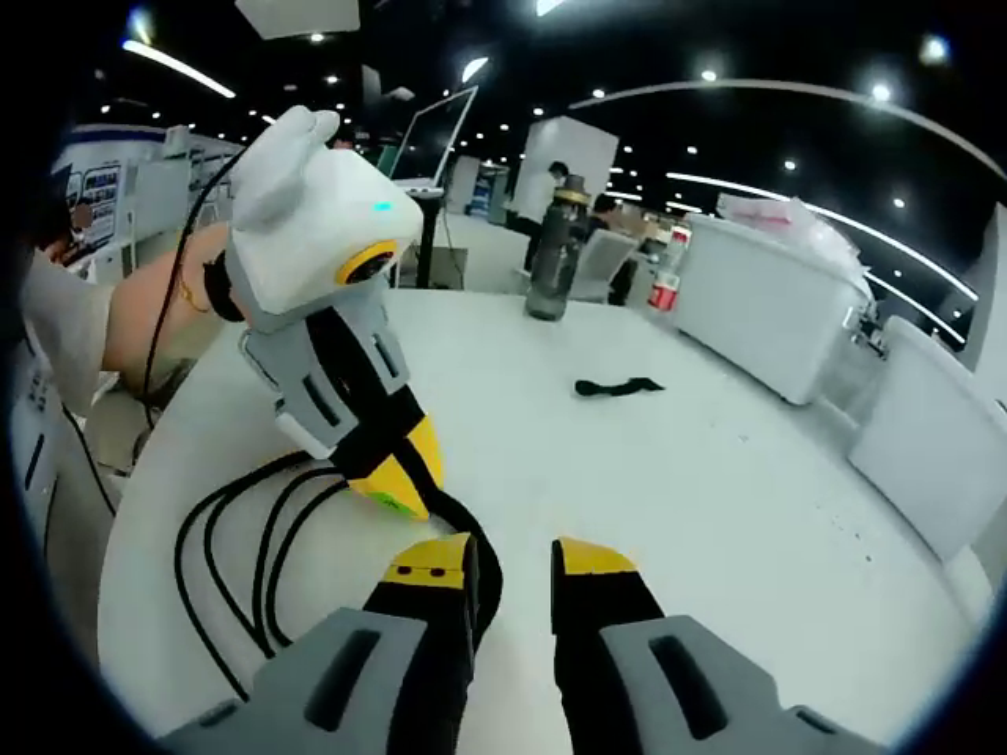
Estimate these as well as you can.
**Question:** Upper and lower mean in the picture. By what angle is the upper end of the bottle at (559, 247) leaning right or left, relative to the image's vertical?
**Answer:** right by 13 degrees

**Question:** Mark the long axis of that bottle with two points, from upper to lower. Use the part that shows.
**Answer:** (576, 175) and (542, 319)

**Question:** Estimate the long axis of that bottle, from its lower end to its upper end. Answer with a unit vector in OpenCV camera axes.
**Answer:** (0.18, -0.88, -0.45)

